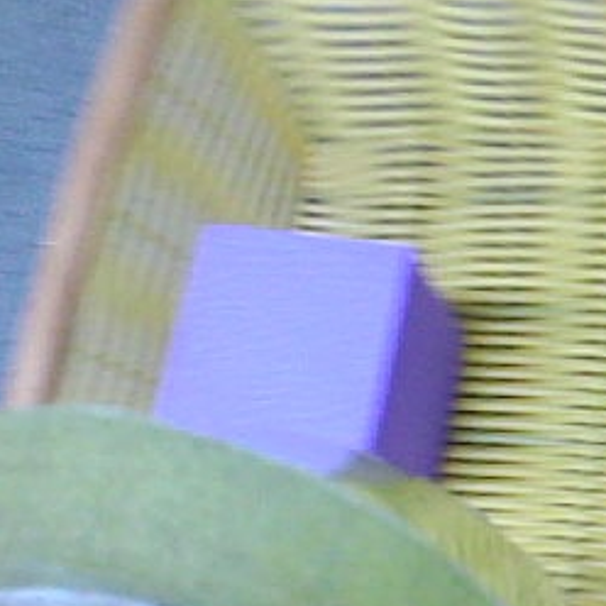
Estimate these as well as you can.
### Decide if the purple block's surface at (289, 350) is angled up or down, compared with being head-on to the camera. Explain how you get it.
Normal (right, down, forward): (-0.32, -0.43, -0.84)
Result: up

